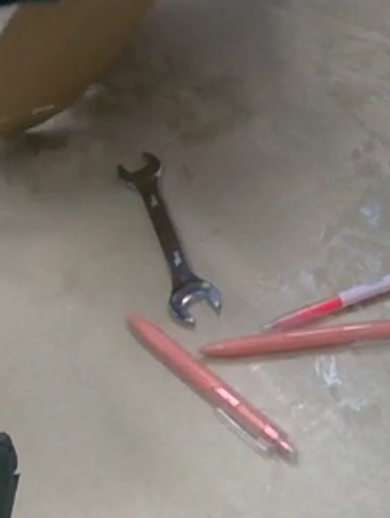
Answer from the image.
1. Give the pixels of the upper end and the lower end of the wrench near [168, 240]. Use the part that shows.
[135, 156] and [201, 322]
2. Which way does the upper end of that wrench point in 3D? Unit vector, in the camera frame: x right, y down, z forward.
x=-0.28, y=-0.68, z=0.68
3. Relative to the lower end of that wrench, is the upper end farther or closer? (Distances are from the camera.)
farther
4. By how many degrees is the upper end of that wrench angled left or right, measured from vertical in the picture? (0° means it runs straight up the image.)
left by 22 deg
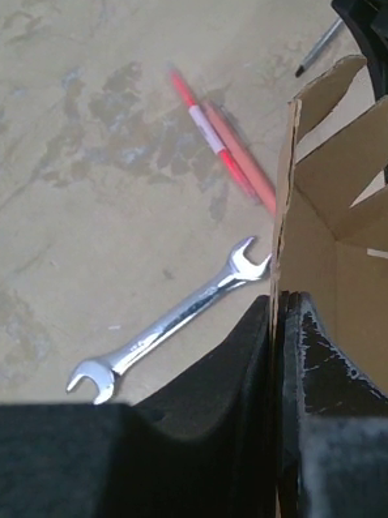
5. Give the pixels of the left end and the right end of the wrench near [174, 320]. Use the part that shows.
[72, 398] and [265, 250]
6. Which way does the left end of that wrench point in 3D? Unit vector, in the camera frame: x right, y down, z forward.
x=-0.79, y=0.61, z=0.11
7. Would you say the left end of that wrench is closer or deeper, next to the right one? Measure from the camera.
deeper
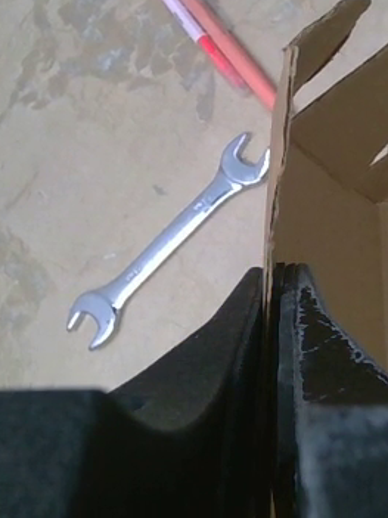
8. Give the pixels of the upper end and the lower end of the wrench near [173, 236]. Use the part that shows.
[263, 145] and [74, 335]
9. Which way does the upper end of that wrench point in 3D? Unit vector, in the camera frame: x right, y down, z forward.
x=0.67, y=-0.67, z=-0.30
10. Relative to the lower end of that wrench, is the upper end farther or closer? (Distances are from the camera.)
closer
